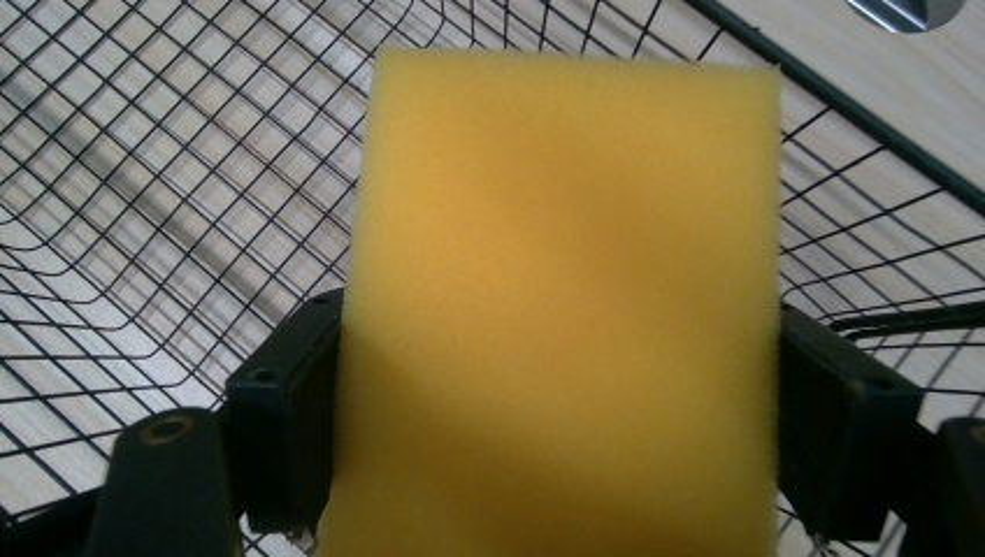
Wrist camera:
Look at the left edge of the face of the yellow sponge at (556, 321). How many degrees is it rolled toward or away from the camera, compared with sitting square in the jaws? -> away from the camera by 2 degrees
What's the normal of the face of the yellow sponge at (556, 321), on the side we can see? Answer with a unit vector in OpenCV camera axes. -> (-0.03, -0.05, -1.00)
